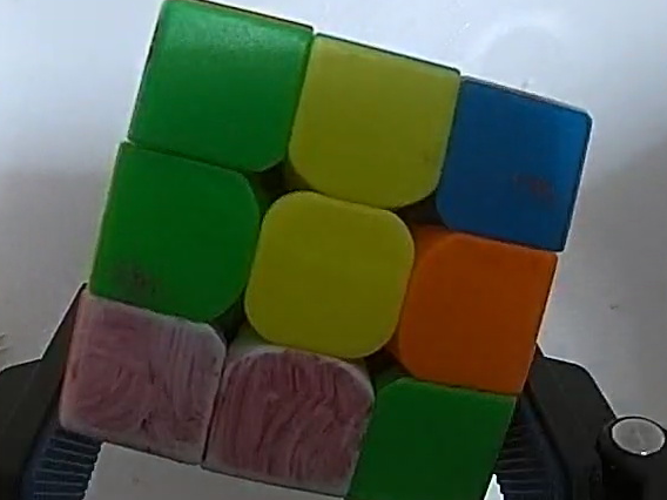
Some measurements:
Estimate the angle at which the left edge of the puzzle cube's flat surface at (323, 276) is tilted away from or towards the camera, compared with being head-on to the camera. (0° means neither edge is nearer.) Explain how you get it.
Normal (right, down, forward): x=0.09, y=0.14, z=-0.99
Result: 4° towards
